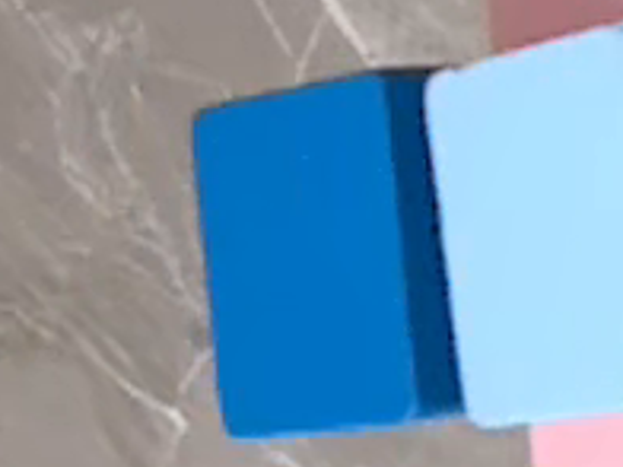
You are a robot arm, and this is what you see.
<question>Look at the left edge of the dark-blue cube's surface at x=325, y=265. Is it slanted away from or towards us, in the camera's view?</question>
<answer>Away from us.</answer>
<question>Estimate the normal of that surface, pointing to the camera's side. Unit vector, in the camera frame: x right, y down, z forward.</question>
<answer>x=-0.83, y=0.08, z=-0.56</answer>
